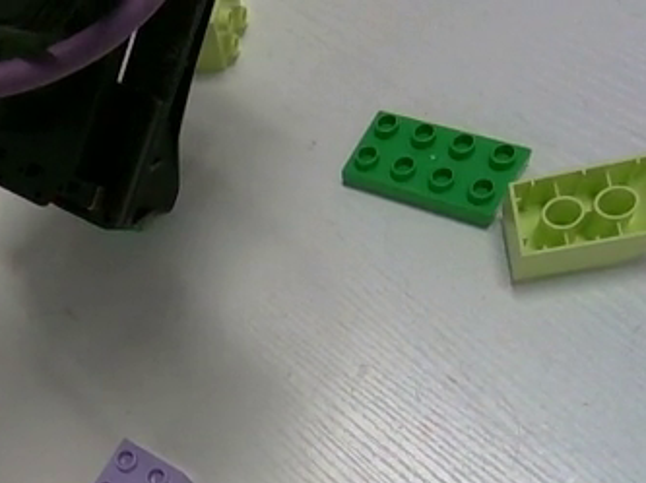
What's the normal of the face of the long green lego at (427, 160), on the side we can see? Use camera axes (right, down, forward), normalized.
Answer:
(-0.12, -0.48, -0.87)
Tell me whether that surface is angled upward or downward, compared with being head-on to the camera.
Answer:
up
